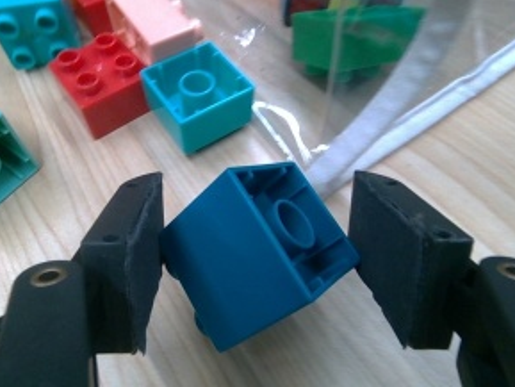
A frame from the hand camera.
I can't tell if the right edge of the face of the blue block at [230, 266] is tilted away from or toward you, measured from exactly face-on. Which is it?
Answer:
Toward me
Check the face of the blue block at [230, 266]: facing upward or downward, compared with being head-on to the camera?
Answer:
Downward
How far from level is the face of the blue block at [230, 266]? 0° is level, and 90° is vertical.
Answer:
49 deg
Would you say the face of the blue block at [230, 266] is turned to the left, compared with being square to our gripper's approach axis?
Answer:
Yep
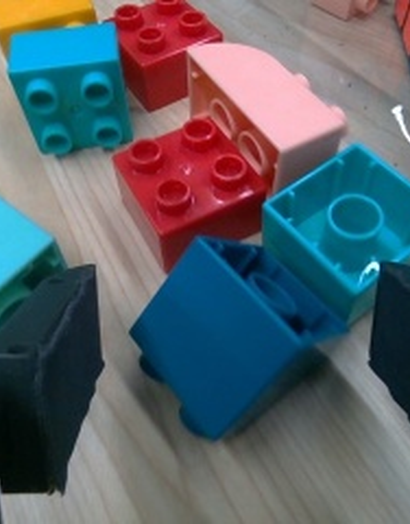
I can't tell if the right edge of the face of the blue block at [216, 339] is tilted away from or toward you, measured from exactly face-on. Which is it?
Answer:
Toward me
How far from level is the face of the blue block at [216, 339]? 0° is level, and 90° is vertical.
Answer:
42 deg
